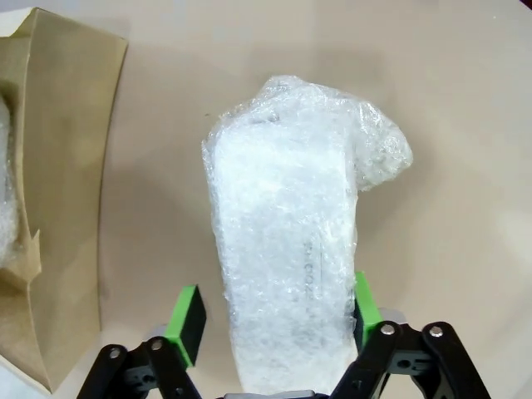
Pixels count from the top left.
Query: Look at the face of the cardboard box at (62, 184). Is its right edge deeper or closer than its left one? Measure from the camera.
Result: deeper
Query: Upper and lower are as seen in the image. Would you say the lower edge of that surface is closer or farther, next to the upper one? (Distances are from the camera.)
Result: farther
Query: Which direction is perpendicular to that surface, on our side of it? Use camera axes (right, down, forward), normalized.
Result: [0.96, 0.27, 0.03]
